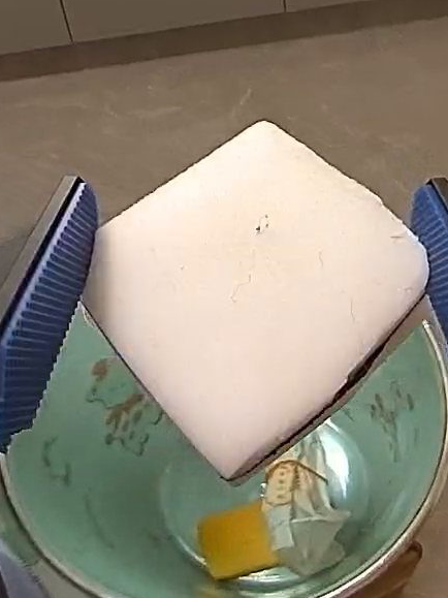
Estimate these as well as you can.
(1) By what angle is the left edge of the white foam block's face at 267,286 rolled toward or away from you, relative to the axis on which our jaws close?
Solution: away by 3 degrees
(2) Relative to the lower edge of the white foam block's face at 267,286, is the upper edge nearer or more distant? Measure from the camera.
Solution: more distant
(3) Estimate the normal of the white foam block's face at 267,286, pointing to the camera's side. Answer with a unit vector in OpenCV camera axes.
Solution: [-0.08, -0.44, -0.90]
